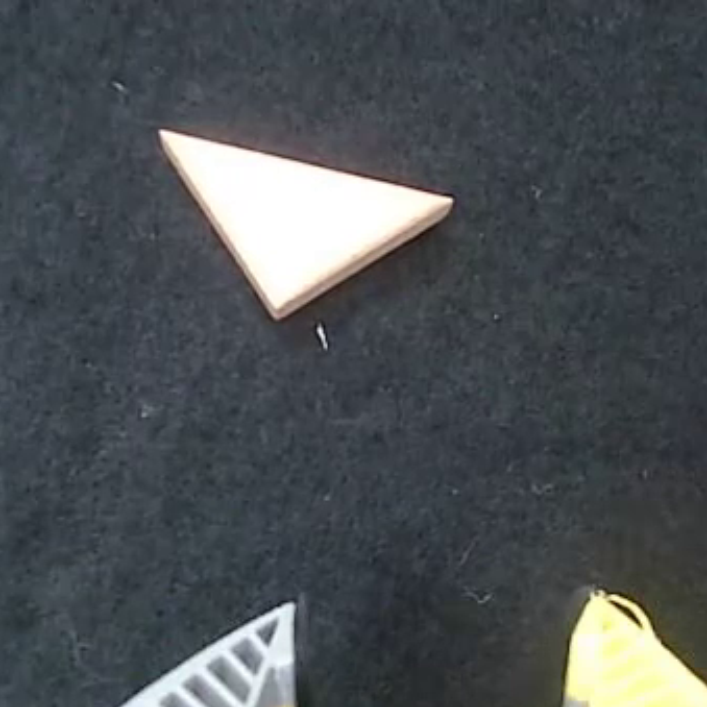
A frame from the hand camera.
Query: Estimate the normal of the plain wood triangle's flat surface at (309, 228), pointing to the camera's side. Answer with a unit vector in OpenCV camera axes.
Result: x=0.07, y=-0.27, z=-0.96
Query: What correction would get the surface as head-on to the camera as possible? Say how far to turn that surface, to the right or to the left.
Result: Turn it left by 1°
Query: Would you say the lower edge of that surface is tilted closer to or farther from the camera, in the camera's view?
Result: Closer
